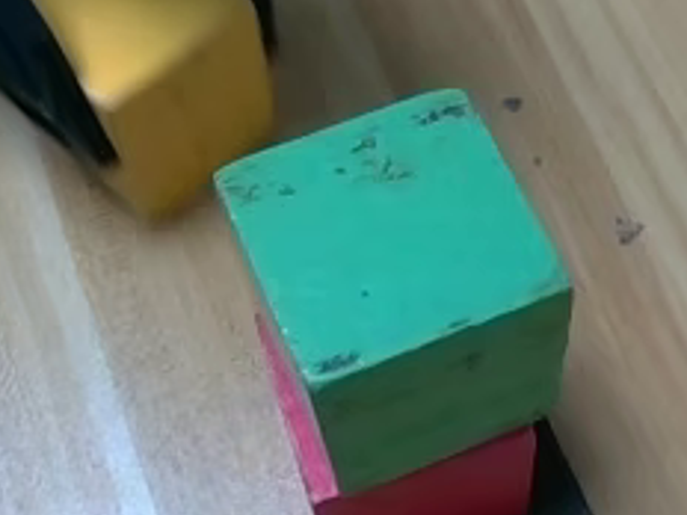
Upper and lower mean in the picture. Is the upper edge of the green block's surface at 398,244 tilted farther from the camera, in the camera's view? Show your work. Normal (right, down, forward): [-0.13, -0.56, -0.82]
Result: Yes.
